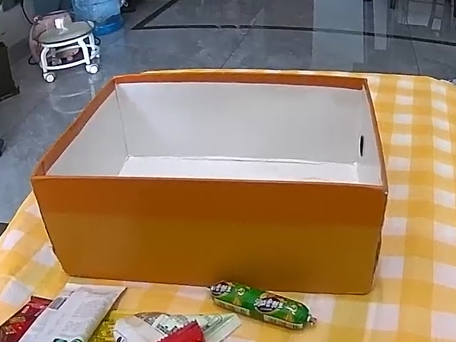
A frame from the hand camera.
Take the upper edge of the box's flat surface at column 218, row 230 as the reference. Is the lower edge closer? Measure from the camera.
No.
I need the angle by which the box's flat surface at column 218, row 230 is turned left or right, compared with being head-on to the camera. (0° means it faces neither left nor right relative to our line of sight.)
Left by 12°.
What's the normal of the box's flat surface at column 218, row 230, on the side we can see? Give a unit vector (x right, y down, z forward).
[-0.16, 0.53, -0.83]
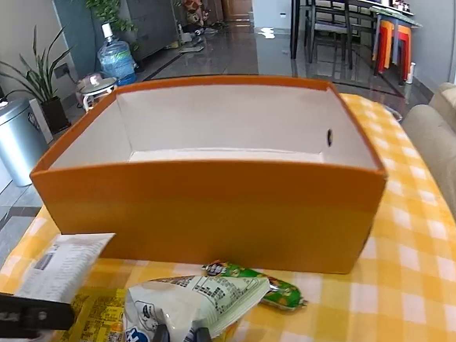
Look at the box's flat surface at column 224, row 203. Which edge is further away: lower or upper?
Lower.
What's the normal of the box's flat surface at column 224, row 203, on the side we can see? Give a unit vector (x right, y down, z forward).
[-0.10, 0.54, -0.83]
